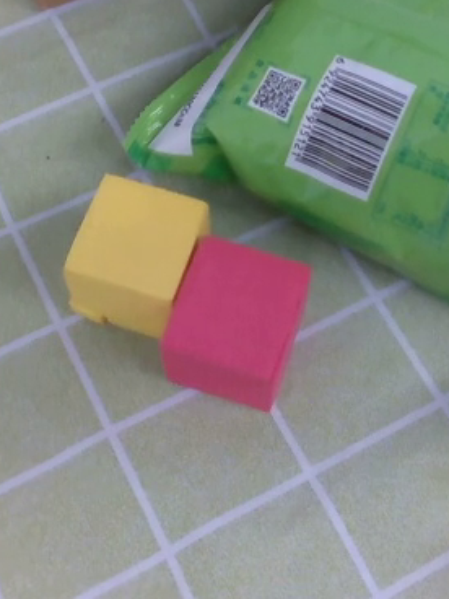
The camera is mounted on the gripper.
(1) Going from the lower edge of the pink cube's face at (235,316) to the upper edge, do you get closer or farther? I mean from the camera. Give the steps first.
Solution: Normal (right, down, forward): x=-0.03, y=-0.37, z=-0.93
Result: farther
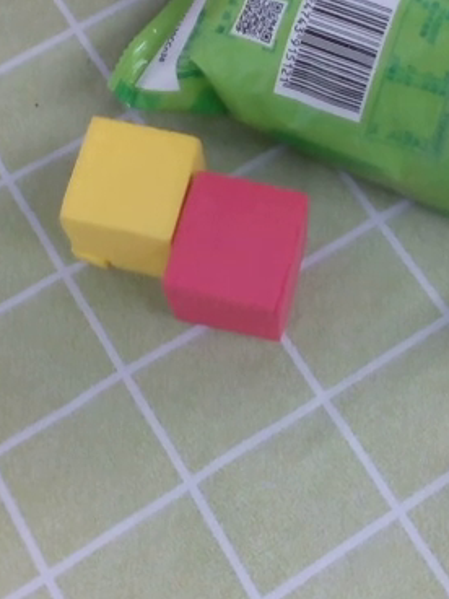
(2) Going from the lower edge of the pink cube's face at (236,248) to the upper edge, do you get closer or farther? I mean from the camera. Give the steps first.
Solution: Normal (right, down, forward): x=-0.09, y=-0.30, z=-0.95
Result: farther
